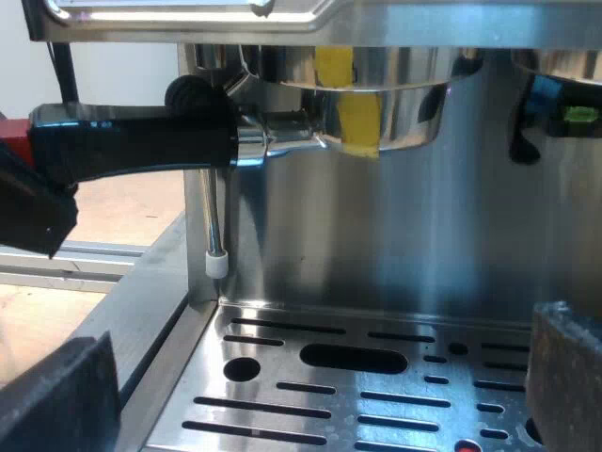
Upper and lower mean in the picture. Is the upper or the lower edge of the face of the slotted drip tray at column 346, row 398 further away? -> Upper
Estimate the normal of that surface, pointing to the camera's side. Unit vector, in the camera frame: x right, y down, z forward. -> (-0.02, -0.90, -0.43)
